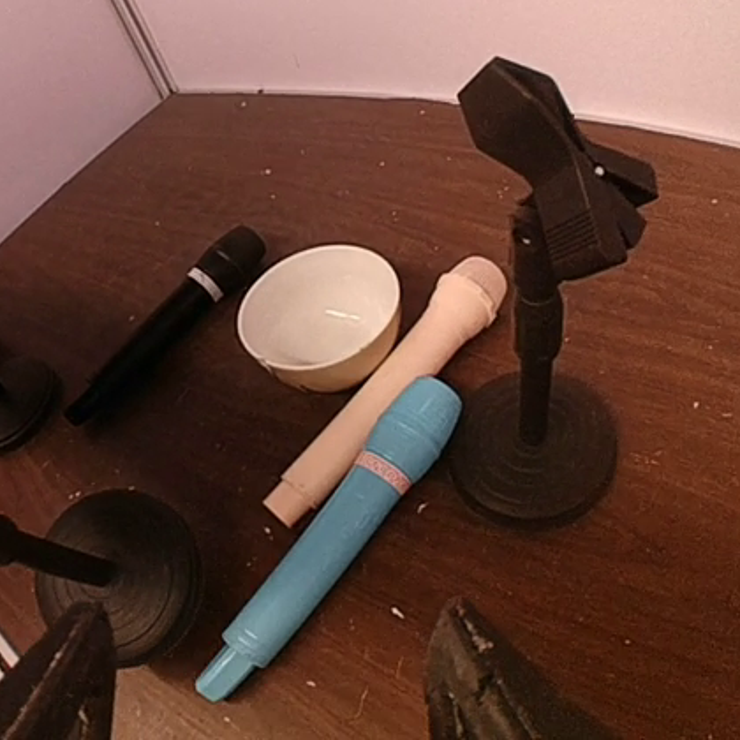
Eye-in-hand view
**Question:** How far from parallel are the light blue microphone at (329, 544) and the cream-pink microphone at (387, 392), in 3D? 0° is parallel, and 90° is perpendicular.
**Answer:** 5°

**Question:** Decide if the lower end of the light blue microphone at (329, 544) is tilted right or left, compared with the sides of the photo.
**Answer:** left

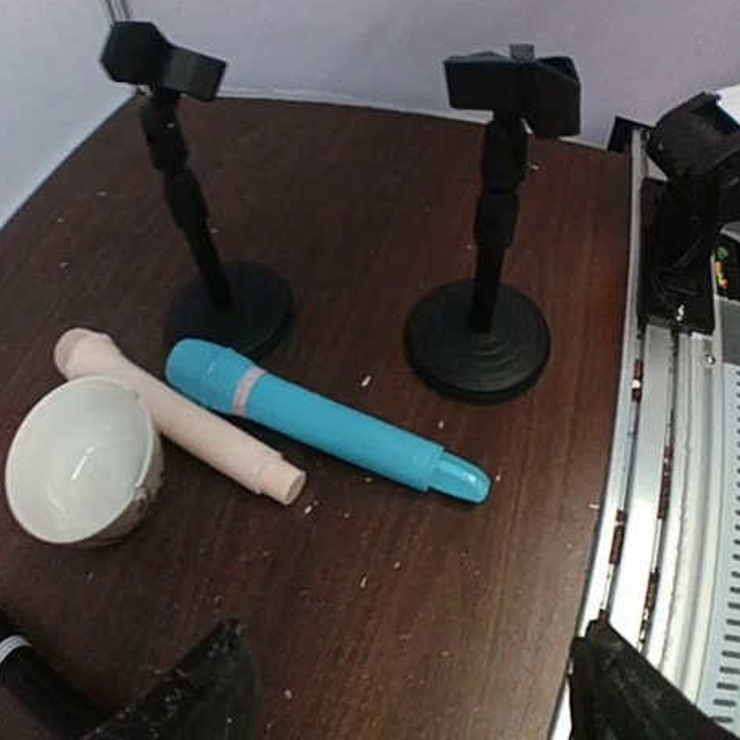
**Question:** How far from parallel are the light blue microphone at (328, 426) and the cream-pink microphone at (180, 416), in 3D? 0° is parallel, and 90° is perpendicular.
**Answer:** 9°

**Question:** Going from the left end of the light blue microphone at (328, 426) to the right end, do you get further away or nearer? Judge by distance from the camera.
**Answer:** nearer

